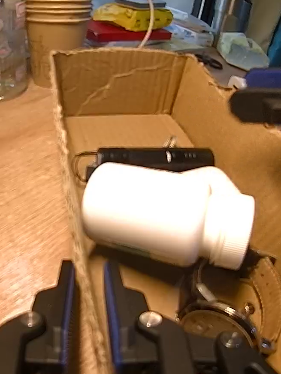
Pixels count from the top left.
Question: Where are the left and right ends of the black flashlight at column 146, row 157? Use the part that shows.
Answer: column 78, row 155 and column 214, row 161

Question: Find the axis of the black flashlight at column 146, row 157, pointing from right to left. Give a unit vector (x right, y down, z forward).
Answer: [-0.95, -0.01, -0.31]

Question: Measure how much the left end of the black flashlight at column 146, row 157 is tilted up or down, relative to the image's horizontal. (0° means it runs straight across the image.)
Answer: 3 degrees up

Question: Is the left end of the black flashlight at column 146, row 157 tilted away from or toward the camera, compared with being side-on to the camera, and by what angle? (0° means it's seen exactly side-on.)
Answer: 21 degrees toward the camera

